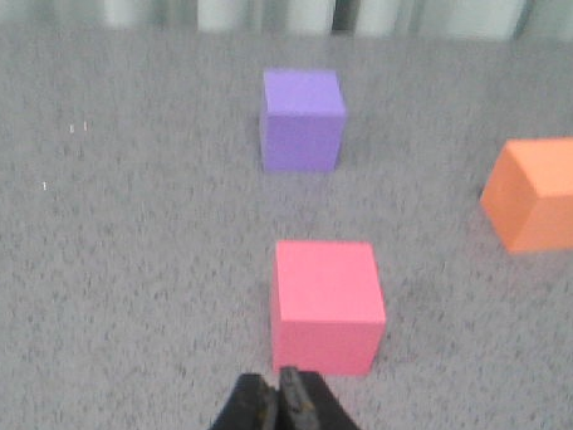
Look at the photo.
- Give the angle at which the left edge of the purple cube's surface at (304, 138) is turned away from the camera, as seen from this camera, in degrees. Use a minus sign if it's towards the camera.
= -7
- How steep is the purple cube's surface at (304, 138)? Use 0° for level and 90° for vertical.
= 89 deg
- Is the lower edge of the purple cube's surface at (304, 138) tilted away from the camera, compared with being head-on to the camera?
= Yes
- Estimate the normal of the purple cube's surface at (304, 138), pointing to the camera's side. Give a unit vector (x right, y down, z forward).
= [0.08, 0.71, -0.70]
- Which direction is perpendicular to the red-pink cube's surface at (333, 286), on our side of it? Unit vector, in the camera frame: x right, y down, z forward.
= [0.09, -0.72, -0.69]
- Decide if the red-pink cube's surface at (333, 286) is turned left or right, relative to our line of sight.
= Right
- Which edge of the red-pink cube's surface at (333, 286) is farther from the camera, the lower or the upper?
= The upper edge
